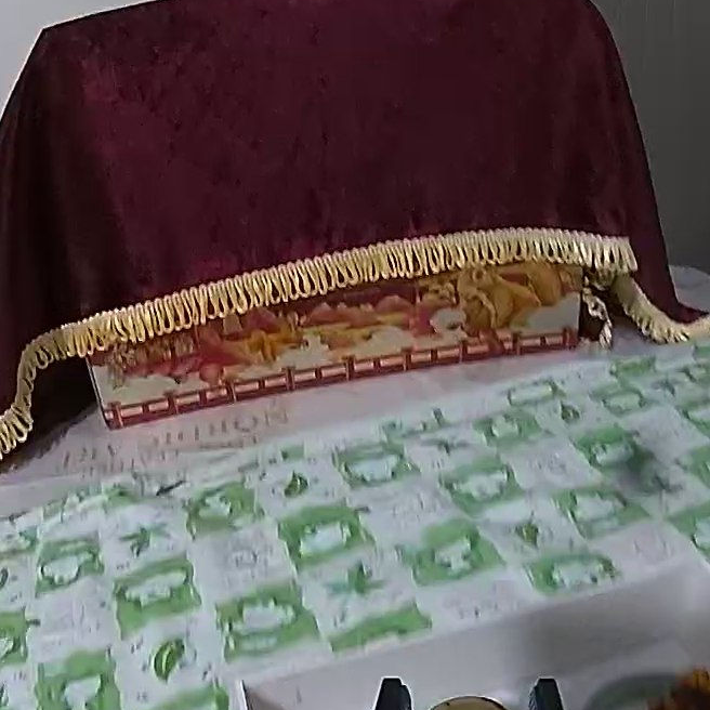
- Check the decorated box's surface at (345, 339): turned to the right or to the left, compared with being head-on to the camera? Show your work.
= Normal (right, down, forward): x=0.20, y=0.40, z=-0.89
Result: To the right.
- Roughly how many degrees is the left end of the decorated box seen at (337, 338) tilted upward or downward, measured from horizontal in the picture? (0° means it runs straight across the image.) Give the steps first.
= Ends: left (96, 397); right (584, 299)
Result: 11 degrees downward.
